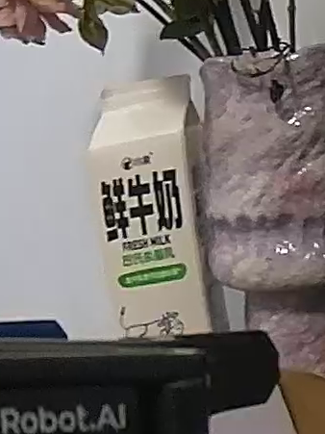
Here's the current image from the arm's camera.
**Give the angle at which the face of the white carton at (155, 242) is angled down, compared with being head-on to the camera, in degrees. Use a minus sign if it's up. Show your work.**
Normal (right, down, forward): (-0.24, 0.14, -0.96)
Result: 11

